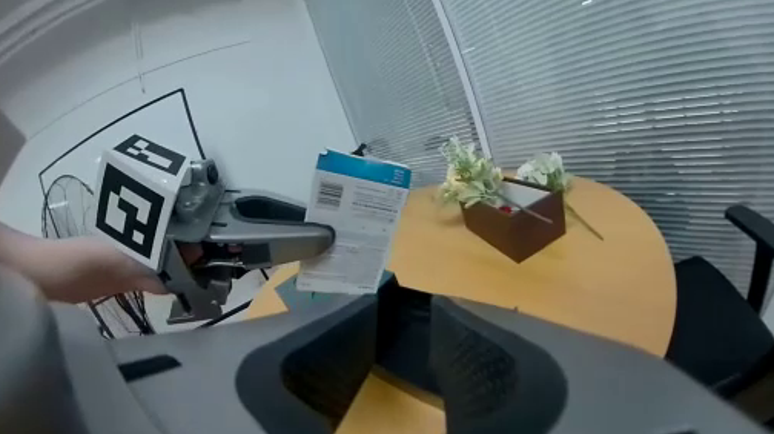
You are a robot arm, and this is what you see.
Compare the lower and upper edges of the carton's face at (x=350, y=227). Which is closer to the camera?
upper
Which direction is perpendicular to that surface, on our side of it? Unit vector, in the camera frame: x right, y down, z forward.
x=0.12, y=0.37, z=-0.92
